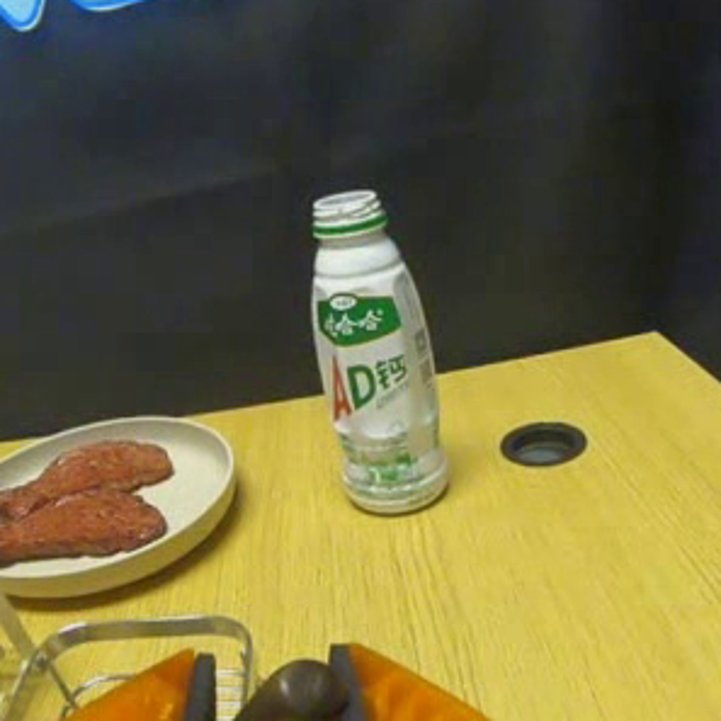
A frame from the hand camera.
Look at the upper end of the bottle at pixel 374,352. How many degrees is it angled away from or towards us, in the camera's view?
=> towards us by 16°
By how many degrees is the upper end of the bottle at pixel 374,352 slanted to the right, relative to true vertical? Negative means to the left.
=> 2
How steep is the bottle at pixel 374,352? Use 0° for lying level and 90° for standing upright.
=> 86°
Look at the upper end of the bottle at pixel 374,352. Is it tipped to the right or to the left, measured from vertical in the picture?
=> to the left
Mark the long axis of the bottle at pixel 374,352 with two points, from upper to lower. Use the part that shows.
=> 343,192 and 400,512
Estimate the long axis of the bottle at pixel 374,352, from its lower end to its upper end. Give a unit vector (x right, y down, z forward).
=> x=-0.15, y=-0.95, z=-0.28
